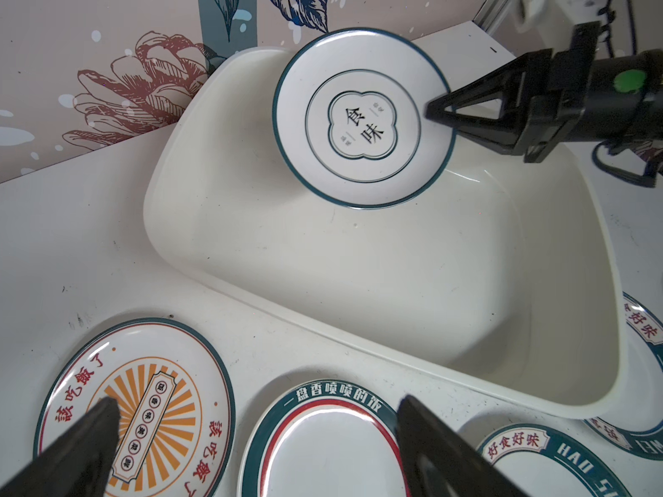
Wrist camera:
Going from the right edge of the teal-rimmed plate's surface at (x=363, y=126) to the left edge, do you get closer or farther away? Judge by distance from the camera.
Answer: Closer.
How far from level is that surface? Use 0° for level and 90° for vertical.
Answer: 17°.
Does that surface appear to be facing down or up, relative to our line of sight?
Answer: Up.
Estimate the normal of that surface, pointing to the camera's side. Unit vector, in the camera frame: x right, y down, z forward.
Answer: (0.28, -0.13, -0.95)
